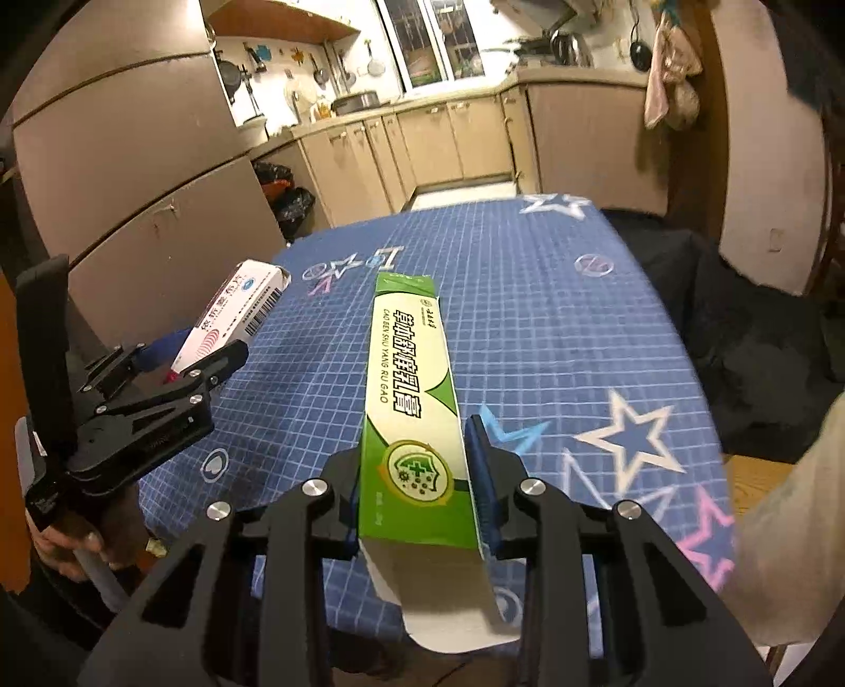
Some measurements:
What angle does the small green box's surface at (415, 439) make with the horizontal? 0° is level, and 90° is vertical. 29 degrees.
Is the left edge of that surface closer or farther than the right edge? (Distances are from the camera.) Closer.
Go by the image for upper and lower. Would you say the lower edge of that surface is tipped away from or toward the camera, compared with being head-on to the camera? Toward the camera.
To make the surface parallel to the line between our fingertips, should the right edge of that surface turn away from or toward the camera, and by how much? Turn it 15 degrees toward the camera.
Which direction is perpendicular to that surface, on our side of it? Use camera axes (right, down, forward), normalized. [0.26, -0.75, -0.61]
